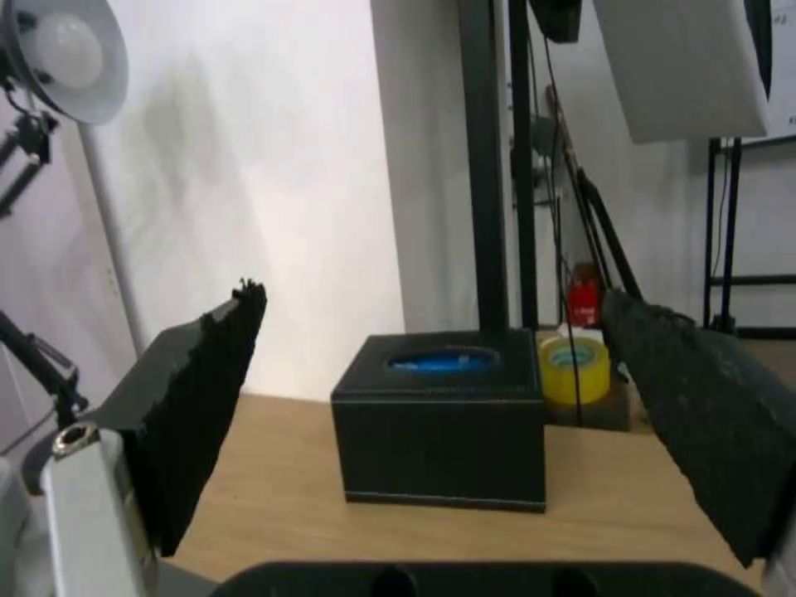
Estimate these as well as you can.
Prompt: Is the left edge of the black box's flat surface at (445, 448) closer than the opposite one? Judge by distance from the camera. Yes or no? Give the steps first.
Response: Normal (right, down, forward): [-0.24, 0.31, -0.92]
Result: No

